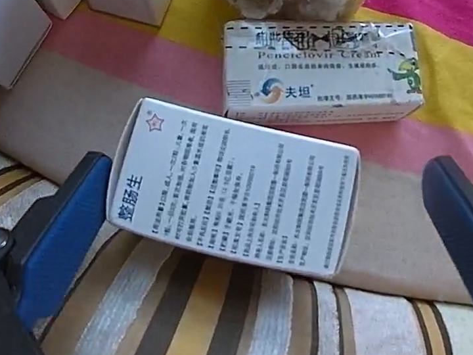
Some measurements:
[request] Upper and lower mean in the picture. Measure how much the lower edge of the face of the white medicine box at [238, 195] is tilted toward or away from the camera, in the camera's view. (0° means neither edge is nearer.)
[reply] 3 degrees toward
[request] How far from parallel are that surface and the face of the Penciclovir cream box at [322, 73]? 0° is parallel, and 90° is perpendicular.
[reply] 3 degrees
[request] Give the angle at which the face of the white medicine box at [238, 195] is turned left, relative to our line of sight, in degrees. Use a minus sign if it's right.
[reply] -3
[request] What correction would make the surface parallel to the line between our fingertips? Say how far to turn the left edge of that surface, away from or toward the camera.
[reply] Turn it 7 degrees away from the camera
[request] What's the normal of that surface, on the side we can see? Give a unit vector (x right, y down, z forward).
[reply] [0.05, -0.10, -0.99]
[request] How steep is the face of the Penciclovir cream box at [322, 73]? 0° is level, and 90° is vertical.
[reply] 1 degree
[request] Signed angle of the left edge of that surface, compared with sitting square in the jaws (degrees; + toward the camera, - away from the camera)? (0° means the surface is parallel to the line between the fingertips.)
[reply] 6
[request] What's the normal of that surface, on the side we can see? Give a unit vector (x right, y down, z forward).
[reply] [0.03, -0.06, -1.00]
